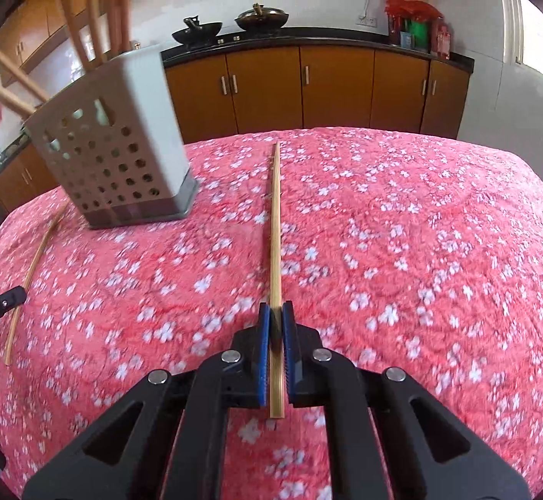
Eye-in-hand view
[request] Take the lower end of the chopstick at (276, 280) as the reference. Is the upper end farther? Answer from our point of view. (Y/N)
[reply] Y
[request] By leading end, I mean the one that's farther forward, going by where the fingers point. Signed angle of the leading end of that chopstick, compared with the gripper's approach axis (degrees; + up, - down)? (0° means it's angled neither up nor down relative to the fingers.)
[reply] 35
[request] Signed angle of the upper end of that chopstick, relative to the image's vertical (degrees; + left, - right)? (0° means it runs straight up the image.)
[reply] 0
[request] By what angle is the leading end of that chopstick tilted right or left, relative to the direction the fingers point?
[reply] 0 deg
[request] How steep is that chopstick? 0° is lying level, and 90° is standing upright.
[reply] 0 deg
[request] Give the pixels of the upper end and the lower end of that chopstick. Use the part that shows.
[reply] (275, 142) and (276, 418)
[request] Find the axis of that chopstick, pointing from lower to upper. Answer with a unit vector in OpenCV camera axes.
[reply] x=0.01, y=-0.77, z=0.64
